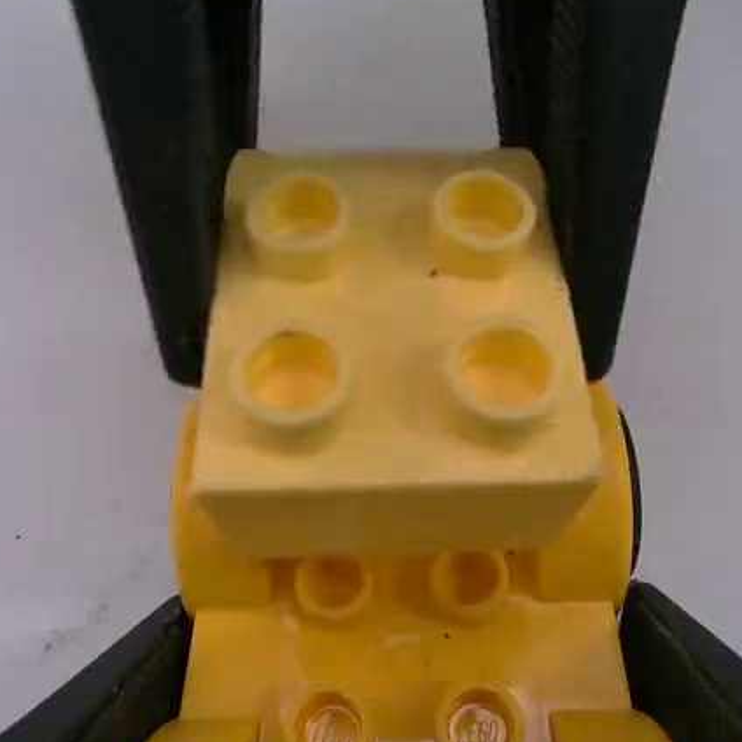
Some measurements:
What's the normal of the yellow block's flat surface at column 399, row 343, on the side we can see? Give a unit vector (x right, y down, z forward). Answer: (-0.04, -0.43, -0.90)
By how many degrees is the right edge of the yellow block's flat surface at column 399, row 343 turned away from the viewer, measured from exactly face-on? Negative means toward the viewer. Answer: 0
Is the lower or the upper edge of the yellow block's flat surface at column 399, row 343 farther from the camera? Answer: The upper edge
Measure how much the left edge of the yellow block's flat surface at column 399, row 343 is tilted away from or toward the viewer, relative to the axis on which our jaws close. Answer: Toward the viewer by 1°
